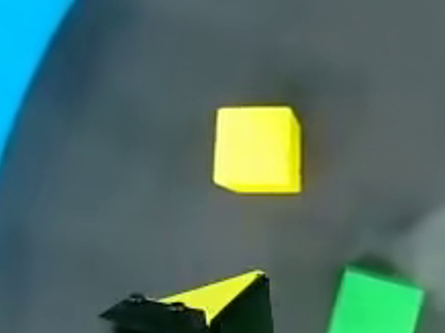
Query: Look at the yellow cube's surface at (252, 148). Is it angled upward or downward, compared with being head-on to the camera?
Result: up
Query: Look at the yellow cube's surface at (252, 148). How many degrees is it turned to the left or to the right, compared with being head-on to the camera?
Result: left by 14°
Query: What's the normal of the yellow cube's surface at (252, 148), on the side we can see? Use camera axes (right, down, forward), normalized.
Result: [-0.30, -0.14, -0.94]
